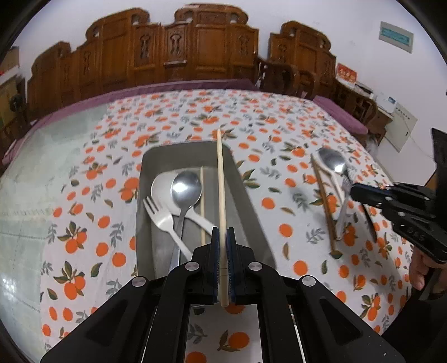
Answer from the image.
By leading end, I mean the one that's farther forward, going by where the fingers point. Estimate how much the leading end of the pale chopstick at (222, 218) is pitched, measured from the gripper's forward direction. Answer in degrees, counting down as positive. -39
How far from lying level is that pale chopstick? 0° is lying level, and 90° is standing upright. 4°.
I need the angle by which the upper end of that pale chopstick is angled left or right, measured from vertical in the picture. 2° left.
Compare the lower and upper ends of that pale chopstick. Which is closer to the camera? Lower.
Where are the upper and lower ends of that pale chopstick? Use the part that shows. (219, 129) and (225, 307)
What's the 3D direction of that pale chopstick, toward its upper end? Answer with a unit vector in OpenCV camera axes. x=-0.03, y=-0.78, z=0.63
